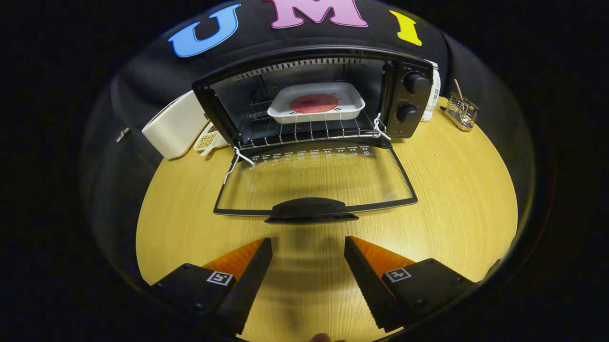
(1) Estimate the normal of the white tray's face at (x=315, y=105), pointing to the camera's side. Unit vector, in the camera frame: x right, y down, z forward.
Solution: x=-0.16, y=-0.52, z=-0.84
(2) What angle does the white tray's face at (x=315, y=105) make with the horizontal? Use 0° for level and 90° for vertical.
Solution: 0°.
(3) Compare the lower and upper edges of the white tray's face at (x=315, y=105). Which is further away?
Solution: Upper.
